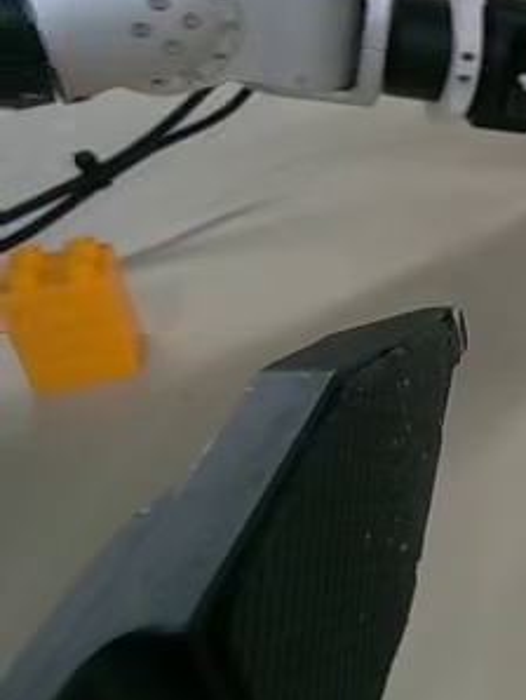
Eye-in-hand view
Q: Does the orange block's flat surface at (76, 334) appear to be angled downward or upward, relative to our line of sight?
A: Down.
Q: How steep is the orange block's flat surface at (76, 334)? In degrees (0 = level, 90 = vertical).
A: 87°.
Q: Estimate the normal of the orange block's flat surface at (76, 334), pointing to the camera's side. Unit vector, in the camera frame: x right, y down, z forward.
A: (0.12, 0.52, -0.85)
